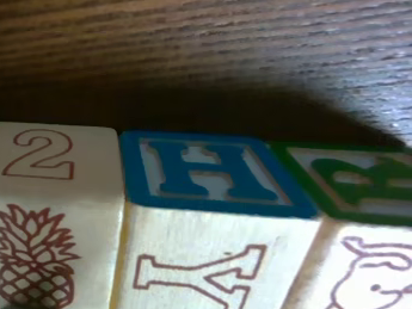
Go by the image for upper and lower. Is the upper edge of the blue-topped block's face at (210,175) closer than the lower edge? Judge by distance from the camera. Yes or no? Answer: no
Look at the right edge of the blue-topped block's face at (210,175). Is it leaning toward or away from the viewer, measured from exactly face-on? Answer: away
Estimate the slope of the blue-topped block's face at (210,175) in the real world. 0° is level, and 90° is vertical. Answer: 86°
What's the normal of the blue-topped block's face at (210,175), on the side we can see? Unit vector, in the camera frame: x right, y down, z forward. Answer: x=0.23, y=-0.85, z=-0.47
